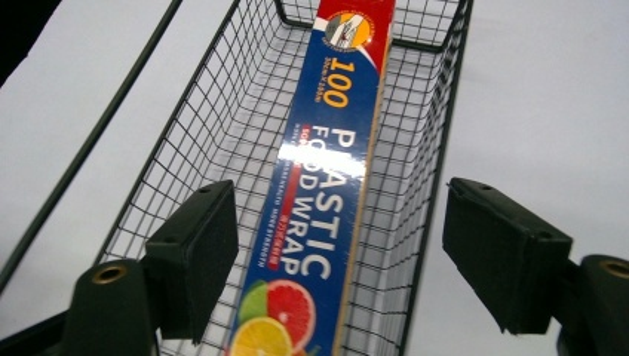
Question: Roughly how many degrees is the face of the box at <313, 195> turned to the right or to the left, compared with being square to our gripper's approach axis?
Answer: left by 7 deg

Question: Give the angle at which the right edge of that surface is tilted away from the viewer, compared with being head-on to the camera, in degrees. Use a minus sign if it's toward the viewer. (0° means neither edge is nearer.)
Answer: -5

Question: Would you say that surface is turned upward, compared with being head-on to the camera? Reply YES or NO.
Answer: YES

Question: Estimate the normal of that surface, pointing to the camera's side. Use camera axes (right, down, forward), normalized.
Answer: [-0.09, -0.35, -0.93]

